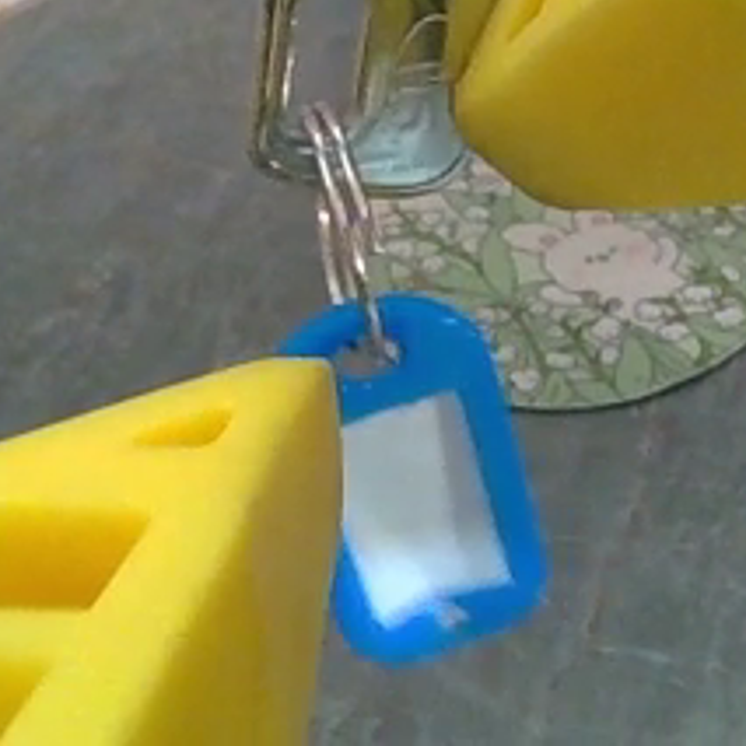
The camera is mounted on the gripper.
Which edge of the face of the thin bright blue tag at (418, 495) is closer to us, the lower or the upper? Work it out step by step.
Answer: Normal (right, down, forward): [-0.13, 0.30, -0.95]
Result: Upper.
